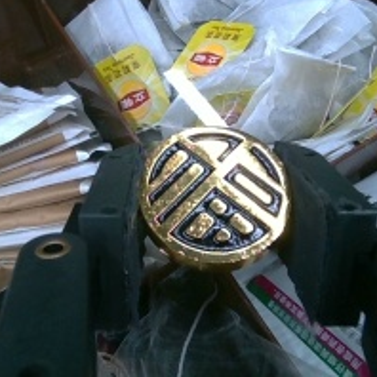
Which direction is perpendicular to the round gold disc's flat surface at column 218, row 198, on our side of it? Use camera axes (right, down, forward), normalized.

[-0.04, -0.43, -0.90]

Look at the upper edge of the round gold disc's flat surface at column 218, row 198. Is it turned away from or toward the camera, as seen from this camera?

Away

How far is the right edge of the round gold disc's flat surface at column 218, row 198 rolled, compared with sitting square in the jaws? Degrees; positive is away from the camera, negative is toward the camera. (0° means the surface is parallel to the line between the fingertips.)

-4

